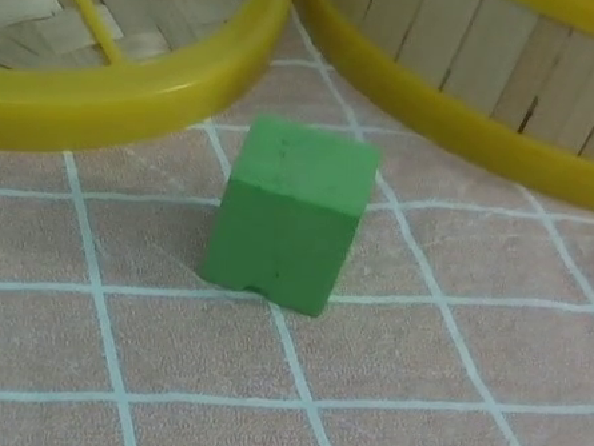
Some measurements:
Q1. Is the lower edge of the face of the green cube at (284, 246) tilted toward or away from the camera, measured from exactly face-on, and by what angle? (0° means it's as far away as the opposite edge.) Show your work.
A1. Normal (right, down, forward): [-0.14, 0.52, -0.84]
Result: Away from the camera by 33 degrees

